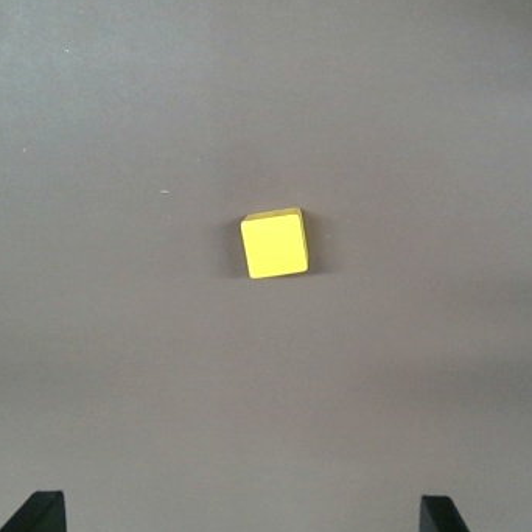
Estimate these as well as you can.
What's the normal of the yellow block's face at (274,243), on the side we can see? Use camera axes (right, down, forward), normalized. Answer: x=-0.09, y=0.18, z=-0.98
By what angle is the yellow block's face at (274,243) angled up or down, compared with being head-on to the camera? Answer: down by 8 deg
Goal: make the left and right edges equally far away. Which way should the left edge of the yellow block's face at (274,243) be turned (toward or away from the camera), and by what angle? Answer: turn it toward the camera by 4 deg
